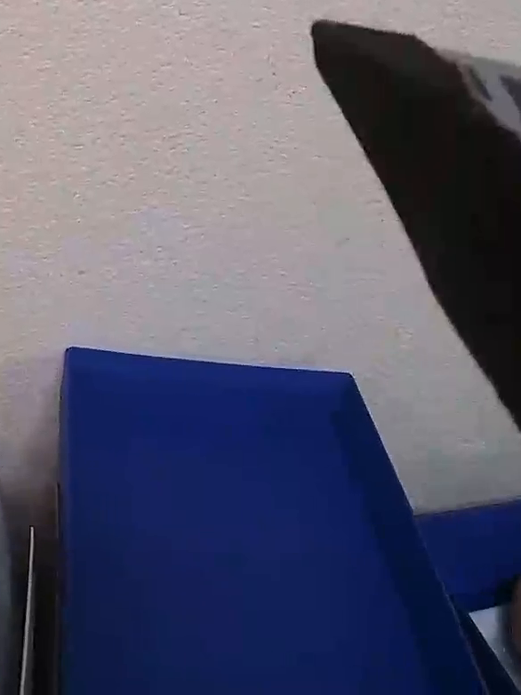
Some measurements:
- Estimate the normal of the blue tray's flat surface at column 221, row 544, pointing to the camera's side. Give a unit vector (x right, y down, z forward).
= [0.24, -0.77, -0.59]
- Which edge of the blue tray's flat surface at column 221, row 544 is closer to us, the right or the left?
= left
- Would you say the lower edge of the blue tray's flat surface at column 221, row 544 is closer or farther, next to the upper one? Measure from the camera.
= closer
